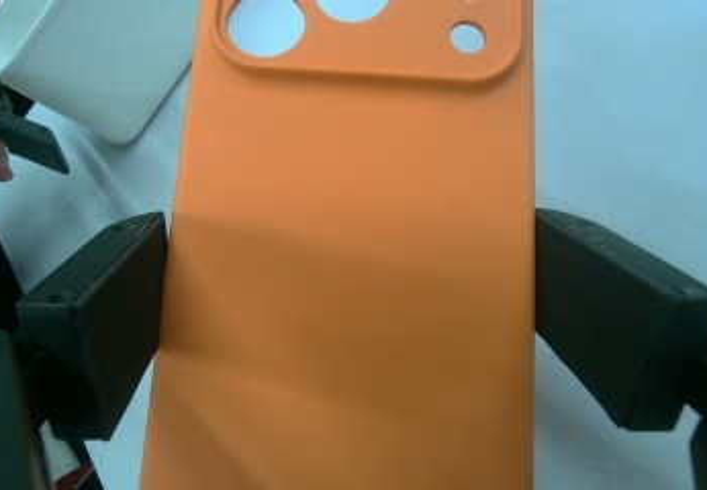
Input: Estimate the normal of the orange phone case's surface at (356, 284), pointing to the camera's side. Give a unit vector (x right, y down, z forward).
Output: (0.06, -0.10, -0.99)
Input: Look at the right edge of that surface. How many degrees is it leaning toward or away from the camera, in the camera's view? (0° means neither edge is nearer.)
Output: 4 deg away.
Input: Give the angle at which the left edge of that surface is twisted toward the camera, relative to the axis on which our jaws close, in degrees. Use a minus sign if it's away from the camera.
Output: -2
